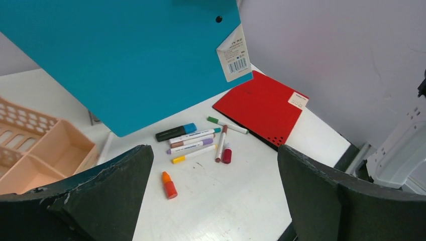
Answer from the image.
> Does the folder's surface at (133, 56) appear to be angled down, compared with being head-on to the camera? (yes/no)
yes
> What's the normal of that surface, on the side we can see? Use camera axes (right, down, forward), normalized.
x=0.23, y=0.70, z=-0.68
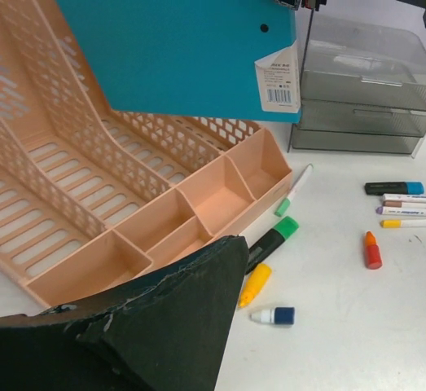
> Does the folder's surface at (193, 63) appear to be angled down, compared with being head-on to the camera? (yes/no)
yes
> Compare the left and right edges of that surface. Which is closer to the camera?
the right edge
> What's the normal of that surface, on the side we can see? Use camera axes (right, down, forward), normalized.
x=-0.39, y=0.69, z=-0.61
